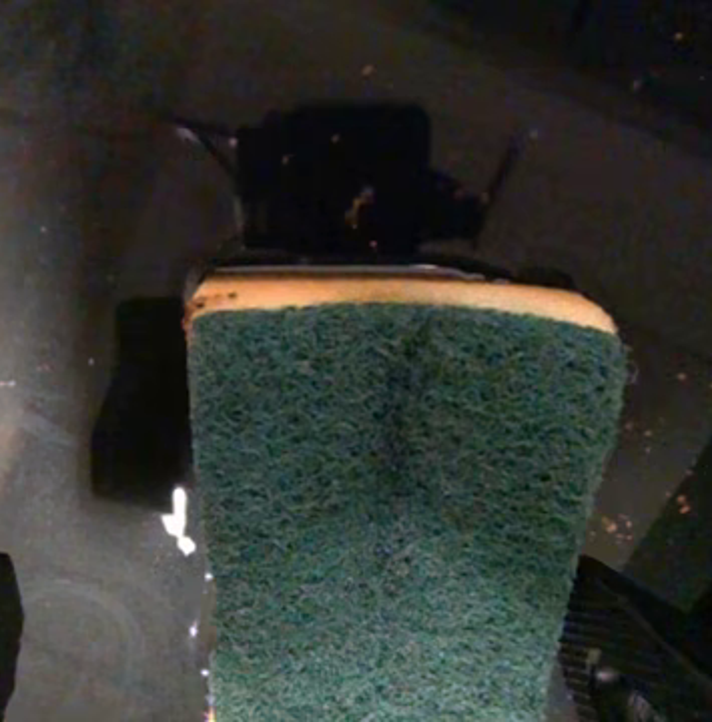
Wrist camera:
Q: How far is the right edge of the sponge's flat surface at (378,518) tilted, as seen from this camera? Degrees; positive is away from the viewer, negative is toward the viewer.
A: 3
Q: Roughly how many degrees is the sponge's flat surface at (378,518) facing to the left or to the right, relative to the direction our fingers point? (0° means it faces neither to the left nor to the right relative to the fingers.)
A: left by 4 deg
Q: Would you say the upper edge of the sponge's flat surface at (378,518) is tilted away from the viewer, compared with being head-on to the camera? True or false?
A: false
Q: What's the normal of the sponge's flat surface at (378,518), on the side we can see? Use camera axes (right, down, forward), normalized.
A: x=0.03, y=0.33, z=-0.95
